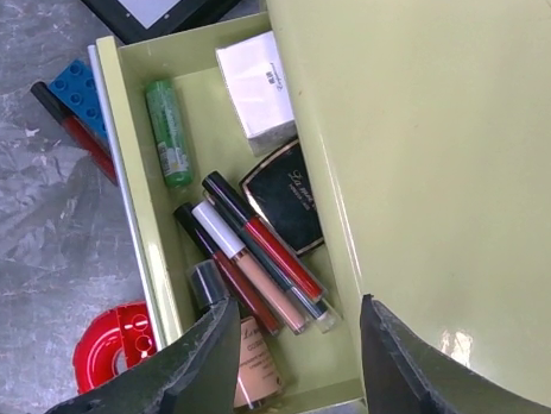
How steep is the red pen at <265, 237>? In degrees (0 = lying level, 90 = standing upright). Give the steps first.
Ends: lower <321, 298>; upper <208, 175>
Axis, upper to lower (right, down, forward): (0.68, 0.73, -0.12)
Up: (0.03, -0.17, -0.99)
Result: 1°
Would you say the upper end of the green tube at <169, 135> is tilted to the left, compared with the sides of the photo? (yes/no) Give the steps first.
Ends: upper <158, 81>; lower <180, 187>
Result: yes
